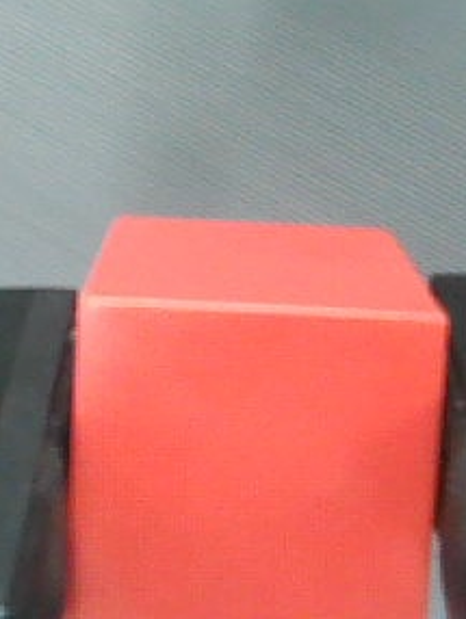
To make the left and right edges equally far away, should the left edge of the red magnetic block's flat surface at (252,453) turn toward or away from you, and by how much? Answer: turn it away from me by 2°
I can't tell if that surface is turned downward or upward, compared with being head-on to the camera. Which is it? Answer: down
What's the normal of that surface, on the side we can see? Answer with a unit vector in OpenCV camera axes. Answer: (0.02, 0.34, -0.94)
